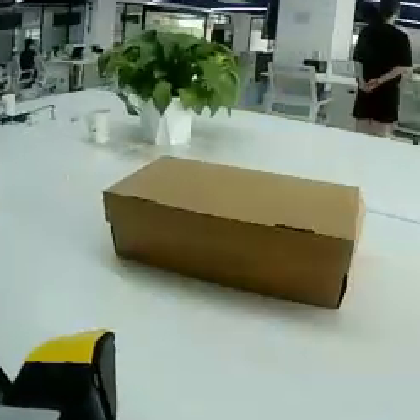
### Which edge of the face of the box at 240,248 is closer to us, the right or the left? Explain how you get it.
Normal (right, down, forward): x=-0.41, y=0.44, z=-0.80
Result: the right edge

